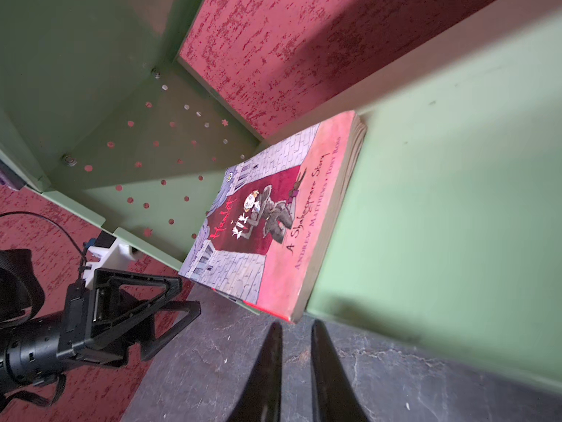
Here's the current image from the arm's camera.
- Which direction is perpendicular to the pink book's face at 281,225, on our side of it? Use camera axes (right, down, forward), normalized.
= (-0.73, -0.49, -0.48)
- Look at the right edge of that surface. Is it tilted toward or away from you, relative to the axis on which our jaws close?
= toward
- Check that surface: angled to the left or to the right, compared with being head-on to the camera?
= left
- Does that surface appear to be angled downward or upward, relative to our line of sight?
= up
